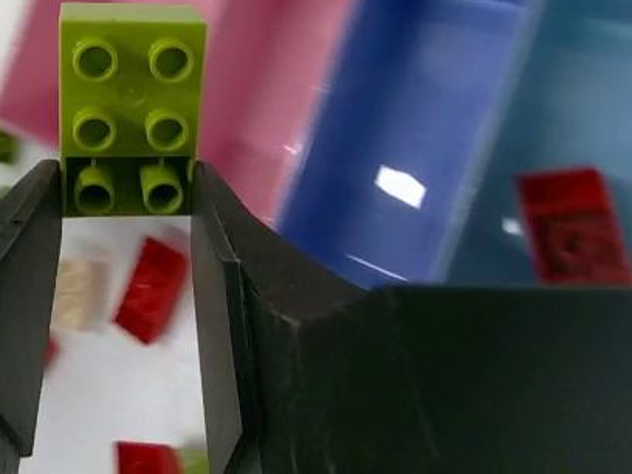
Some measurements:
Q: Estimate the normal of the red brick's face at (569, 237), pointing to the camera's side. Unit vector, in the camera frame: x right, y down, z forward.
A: [-0.37, -0.14, -0.92]
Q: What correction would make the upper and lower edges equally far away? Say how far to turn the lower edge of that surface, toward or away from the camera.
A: turn it away from the camera by 9°
